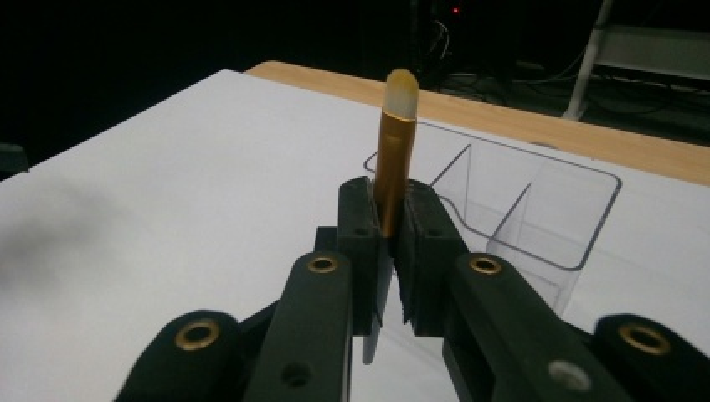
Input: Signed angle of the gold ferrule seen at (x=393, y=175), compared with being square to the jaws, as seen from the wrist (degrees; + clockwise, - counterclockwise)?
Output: 3
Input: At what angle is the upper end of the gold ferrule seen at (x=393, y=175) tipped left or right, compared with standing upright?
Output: 11° right
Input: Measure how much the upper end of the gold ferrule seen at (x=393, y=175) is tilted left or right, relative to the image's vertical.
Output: 6° right
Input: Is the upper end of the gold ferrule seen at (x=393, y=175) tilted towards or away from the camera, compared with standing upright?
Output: away
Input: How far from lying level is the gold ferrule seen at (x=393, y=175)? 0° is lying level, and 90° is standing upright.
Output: 68°
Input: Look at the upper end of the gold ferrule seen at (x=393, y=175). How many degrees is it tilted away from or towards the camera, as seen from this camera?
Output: 19° towards
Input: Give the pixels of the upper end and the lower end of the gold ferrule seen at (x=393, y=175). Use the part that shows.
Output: (x=399, y=112) and (x=386, y=237)
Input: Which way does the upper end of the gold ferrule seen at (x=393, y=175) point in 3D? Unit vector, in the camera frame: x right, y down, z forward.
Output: [0.06, -0.92, -0.40]
